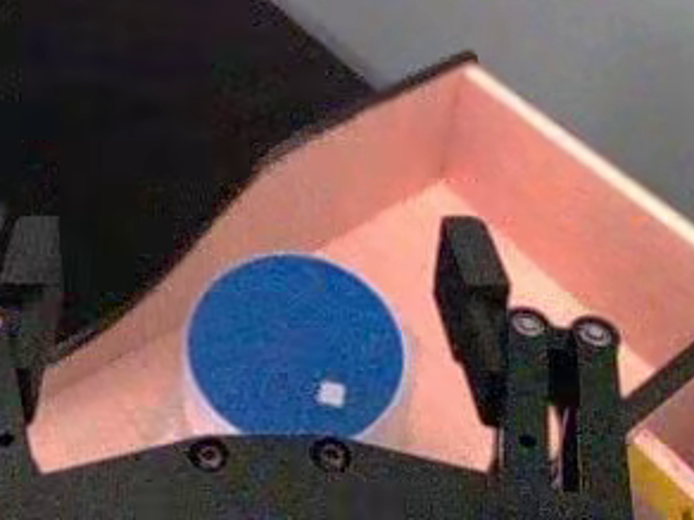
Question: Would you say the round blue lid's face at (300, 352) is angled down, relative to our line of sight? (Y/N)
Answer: N

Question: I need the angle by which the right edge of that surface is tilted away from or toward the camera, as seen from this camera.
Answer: 3 deg toward

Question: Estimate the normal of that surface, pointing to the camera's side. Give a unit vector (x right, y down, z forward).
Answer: x=-0.01, y=-0.67, z=-0.74

